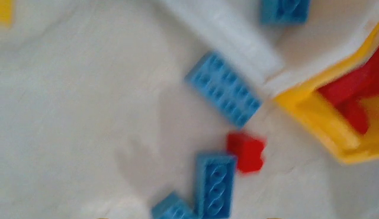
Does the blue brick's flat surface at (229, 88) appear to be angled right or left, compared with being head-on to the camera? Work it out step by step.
Normal (right, down, forward): [0.26, 0.18, -0.95]
Result: right

